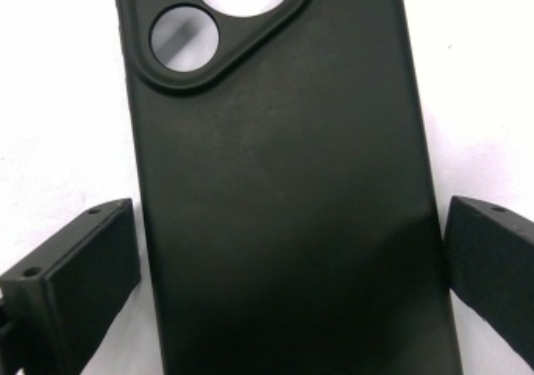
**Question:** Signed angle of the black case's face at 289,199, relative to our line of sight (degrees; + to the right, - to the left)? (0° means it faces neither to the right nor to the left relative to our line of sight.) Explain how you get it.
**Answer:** Normal (right, down, forward): (0.02, -0.03, -1.00)
Result: 5

